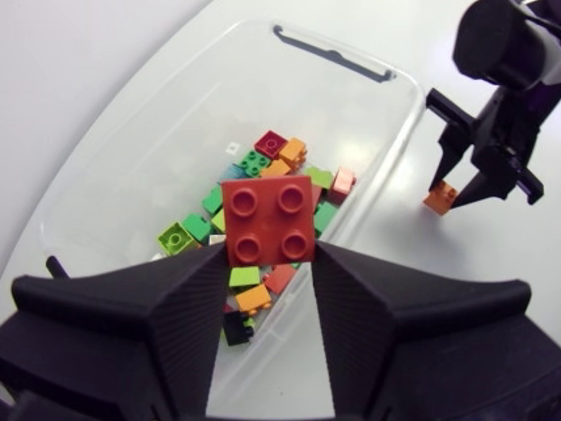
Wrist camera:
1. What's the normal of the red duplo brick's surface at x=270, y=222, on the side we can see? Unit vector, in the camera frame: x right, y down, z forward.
[0.03, 0.05, -1.00]
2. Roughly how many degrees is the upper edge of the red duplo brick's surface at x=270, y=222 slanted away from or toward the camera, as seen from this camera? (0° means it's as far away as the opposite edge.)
Toward by 5 degrees.
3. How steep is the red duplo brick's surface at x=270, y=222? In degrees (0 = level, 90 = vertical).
24 degrees.
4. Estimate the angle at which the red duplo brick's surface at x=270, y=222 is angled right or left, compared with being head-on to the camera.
0 degrees.
